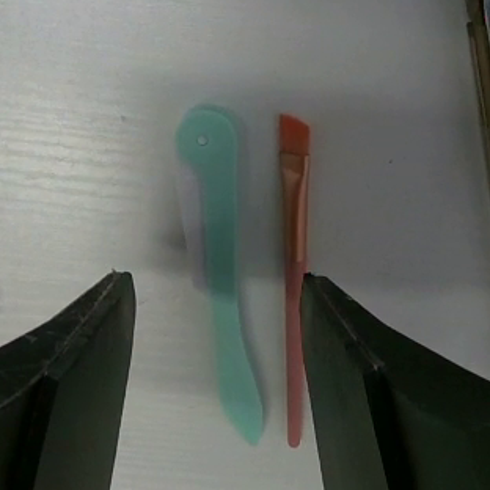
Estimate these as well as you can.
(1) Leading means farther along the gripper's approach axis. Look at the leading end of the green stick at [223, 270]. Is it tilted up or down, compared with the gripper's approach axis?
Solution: Up.
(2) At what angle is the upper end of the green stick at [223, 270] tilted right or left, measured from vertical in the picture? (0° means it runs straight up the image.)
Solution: Left by 7°.
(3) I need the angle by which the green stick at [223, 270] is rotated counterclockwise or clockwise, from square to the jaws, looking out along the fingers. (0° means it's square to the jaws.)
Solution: Counterclockwise by 6°.
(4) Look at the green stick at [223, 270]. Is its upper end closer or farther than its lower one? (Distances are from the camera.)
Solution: Closer.
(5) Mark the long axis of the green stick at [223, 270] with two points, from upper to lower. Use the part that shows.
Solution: [202, 105] and [244, 445]
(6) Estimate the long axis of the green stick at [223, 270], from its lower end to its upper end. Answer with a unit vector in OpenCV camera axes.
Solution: [-0.09, -0.88, -0.47]
